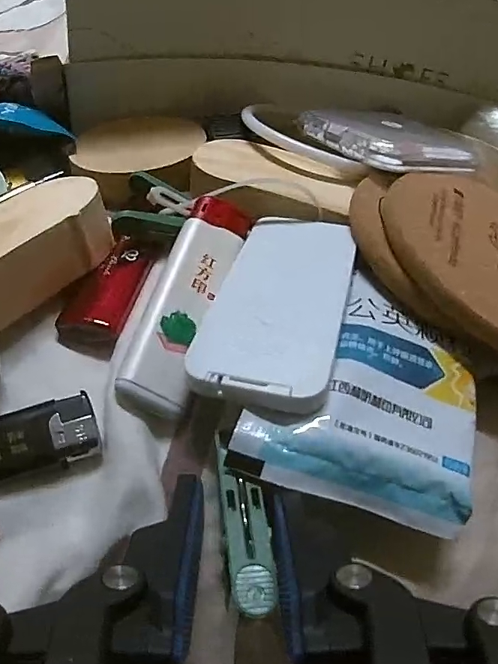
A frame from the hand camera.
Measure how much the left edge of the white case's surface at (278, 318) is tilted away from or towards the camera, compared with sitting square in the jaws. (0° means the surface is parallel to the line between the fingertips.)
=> 1° away from the camera.
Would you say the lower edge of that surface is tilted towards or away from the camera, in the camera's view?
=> Towards the camera.
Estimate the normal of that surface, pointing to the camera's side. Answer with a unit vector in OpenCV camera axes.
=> [0.02, -0.66, -0.75]
